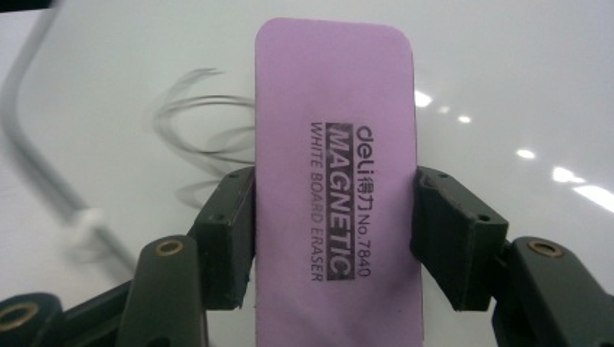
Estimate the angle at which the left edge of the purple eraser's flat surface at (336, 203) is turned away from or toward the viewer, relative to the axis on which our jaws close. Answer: 6° toward the viewer
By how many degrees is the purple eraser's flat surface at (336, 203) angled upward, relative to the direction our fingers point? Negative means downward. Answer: 22
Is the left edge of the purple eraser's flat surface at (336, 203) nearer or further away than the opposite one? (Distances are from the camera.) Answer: Nearer
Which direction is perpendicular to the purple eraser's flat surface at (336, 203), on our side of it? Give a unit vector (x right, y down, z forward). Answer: x=0.12, y=-0.07, z=-0.99
